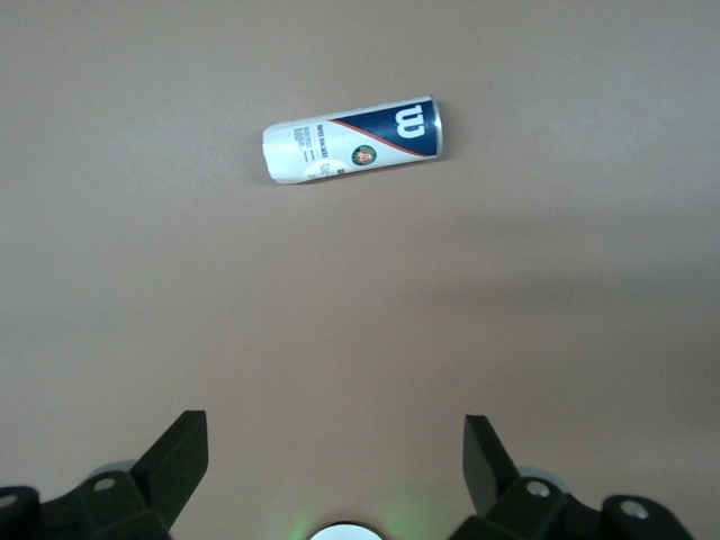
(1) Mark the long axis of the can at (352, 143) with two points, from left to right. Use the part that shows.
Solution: (265, 161) and (441, 124)
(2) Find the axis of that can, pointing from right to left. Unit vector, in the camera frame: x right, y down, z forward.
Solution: [-0.98, 0.19, 0.07]
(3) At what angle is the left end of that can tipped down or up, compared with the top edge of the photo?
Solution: 12° down
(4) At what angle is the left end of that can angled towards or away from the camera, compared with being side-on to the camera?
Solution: 2° away from the camera
